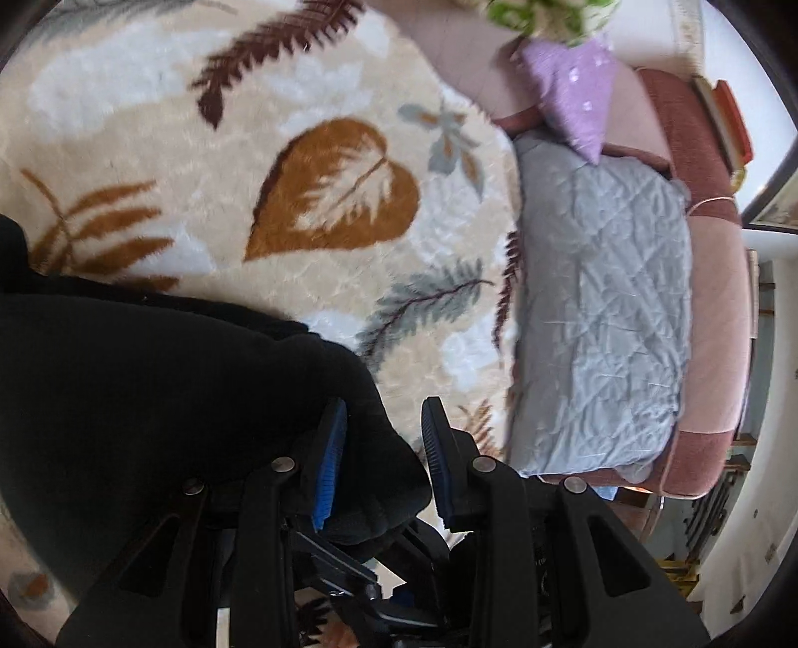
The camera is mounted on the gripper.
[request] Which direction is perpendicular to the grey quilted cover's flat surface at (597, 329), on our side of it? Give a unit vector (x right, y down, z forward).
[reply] x=-0.10, y=0.02, z=-1.00
